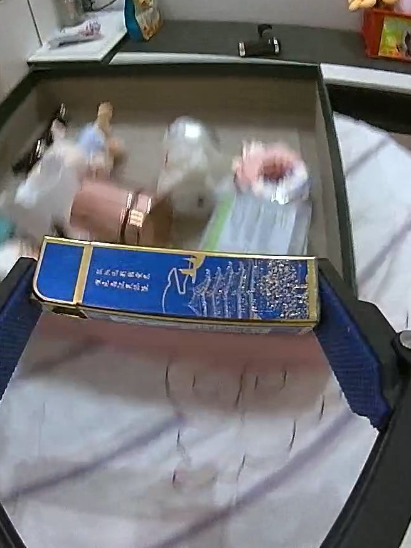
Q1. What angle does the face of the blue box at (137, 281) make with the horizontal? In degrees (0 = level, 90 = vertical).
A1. 12°

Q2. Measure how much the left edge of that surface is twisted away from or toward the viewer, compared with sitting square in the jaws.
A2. Away by 1°

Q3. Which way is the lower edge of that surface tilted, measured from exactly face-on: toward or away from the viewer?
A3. Toward

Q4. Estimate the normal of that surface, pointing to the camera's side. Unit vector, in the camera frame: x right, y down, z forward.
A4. x=0.06, y=-0.35, z=-0.93

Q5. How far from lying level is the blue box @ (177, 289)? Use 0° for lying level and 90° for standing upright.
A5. 7°

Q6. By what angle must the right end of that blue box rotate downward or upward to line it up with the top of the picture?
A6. Turn it up by 7°

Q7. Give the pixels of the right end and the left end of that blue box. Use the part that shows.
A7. (319, 301) and (35, 266)

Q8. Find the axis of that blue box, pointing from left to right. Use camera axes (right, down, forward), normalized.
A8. x=0.99, y=0.11, z=0.00

